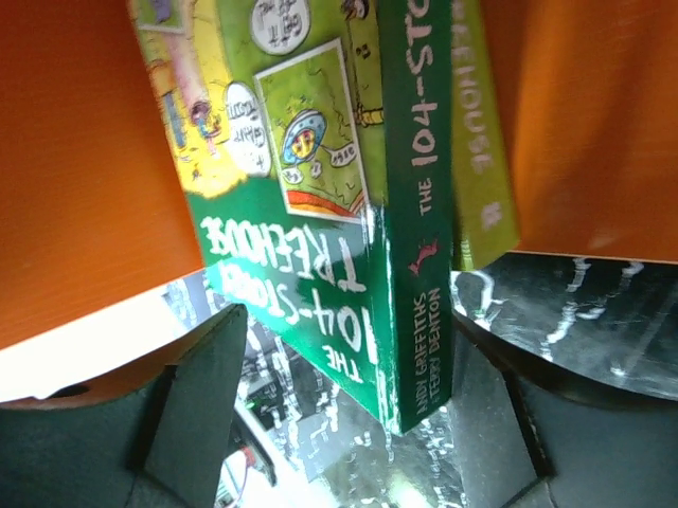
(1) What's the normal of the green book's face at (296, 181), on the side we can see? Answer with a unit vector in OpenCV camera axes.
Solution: [-0.76, 0.33, -0.55]
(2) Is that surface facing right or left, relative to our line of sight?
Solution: Left.
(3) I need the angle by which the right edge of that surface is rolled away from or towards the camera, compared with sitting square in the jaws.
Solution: Towards by 49°.
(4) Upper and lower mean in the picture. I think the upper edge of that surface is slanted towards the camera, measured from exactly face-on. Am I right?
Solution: Yes.
